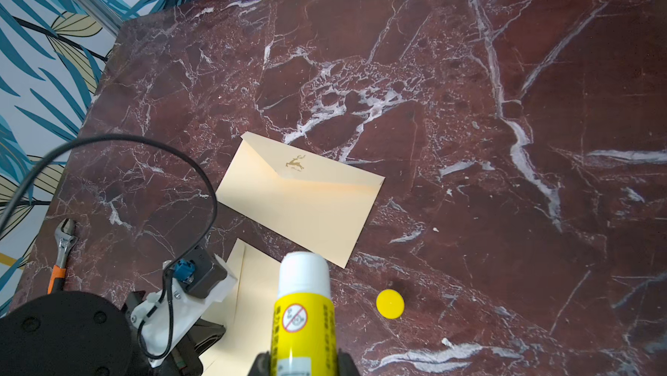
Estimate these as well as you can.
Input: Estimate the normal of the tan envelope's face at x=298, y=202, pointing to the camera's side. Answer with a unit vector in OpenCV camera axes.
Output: (-0.24, -0.37, -0.90)
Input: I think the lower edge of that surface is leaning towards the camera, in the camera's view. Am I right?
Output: yes
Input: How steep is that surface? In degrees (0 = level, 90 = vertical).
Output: 0°
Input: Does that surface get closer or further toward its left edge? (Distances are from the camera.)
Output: further
